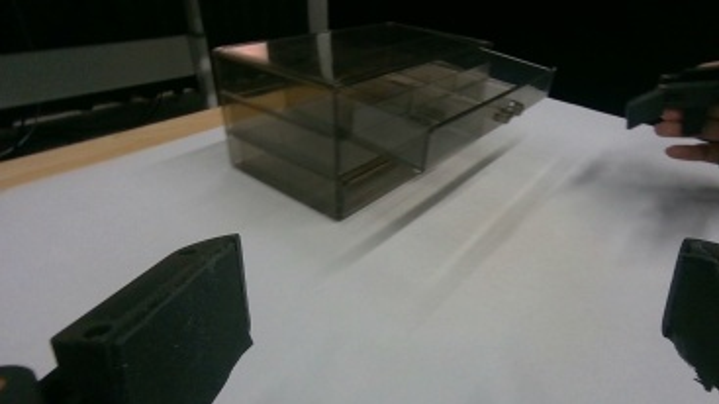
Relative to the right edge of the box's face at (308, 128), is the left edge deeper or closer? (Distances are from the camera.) Deeper.
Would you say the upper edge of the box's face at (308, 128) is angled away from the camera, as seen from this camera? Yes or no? No.
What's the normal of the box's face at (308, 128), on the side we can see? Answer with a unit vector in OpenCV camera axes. (-0.63, 0.40, -0.67)
